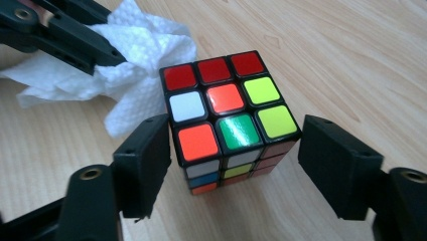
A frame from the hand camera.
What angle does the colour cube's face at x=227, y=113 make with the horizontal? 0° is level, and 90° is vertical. 3°.
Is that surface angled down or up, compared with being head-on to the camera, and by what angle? 29° up.
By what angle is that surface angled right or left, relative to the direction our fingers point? 3° right.
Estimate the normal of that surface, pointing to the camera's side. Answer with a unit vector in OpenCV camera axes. (0.05, -0.45, -0.89)
